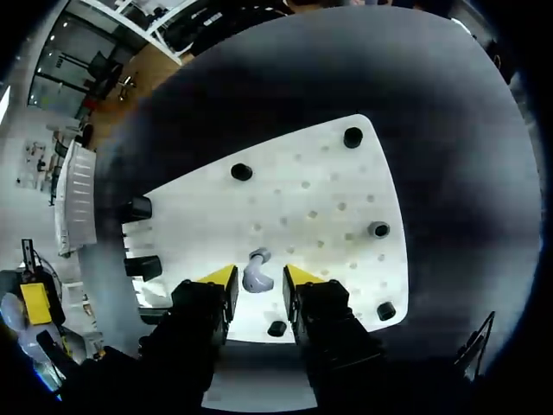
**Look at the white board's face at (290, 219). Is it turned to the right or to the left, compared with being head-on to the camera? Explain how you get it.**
Normal (right, down, forward): (-0.27, -0.03, -0.96)
Result: Left.

